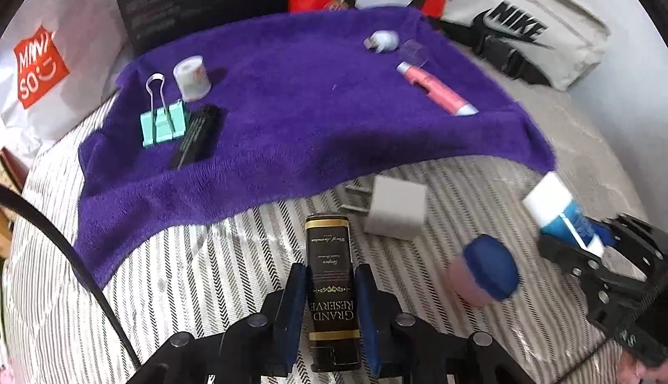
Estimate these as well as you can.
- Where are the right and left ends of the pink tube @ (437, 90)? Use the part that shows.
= (473, 118) and (399, 63)
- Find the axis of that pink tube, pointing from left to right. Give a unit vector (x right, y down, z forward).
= [0.59, 0.70, -0.41]
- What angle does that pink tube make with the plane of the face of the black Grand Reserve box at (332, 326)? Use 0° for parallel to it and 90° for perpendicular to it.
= 6°
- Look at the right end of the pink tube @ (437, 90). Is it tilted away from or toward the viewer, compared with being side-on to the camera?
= Toward the viewer
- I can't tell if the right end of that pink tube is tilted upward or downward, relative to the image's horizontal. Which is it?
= Downward
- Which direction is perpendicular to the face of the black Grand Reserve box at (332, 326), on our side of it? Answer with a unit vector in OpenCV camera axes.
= [0.03, -0.42, -0.91]
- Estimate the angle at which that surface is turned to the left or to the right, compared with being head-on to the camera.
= 2° to the right
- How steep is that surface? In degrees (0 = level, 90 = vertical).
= 8°
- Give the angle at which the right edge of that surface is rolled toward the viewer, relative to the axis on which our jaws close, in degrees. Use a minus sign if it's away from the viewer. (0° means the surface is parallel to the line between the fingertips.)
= 0
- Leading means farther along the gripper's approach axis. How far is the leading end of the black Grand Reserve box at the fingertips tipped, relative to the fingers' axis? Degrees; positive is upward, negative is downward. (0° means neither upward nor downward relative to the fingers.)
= 50
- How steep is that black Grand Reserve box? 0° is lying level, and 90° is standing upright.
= 5°
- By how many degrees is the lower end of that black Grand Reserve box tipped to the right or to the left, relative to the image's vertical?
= 5° to the right
